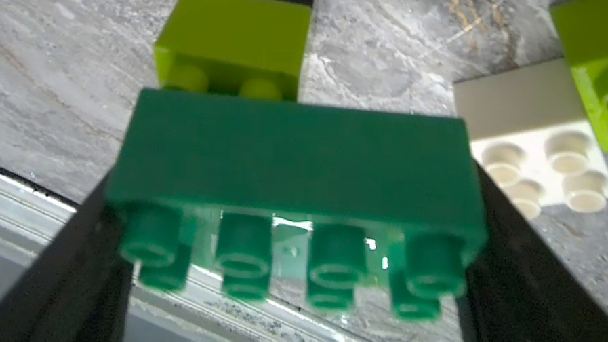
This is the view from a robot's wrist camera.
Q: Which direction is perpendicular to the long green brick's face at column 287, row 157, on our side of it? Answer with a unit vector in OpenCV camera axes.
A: (0.03, -0.34, -0.94)
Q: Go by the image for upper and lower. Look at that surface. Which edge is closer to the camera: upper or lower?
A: The lower edge
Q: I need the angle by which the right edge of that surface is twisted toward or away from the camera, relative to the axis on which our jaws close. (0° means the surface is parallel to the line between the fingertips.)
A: Away from the camera by 1°
